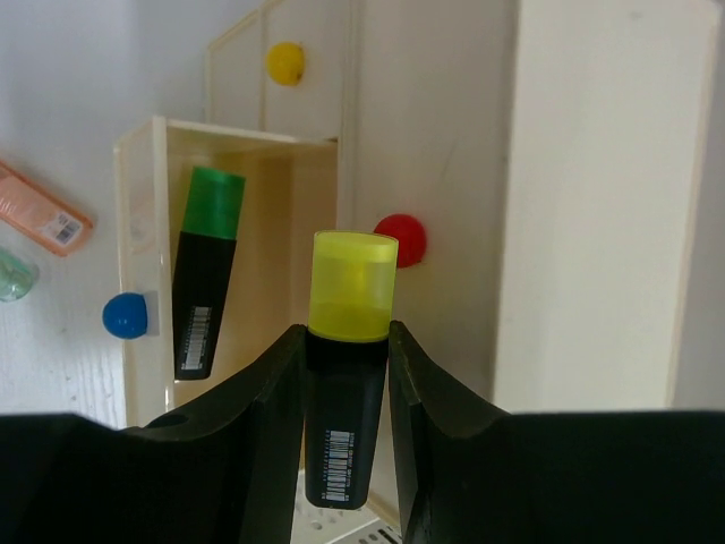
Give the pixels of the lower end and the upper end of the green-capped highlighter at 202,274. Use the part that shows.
186,380 and 218,170
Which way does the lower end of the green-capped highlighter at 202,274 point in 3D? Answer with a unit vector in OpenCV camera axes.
[-0.20, 0.97, 0.15]
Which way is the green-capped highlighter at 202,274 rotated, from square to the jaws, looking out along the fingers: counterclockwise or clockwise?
clockwise
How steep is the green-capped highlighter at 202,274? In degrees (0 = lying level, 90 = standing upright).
7°
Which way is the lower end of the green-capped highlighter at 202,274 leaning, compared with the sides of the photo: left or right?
left
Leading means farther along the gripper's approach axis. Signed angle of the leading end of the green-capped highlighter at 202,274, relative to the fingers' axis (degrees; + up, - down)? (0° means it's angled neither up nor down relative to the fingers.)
49
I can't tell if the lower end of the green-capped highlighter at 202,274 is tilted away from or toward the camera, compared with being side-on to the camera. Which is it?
away
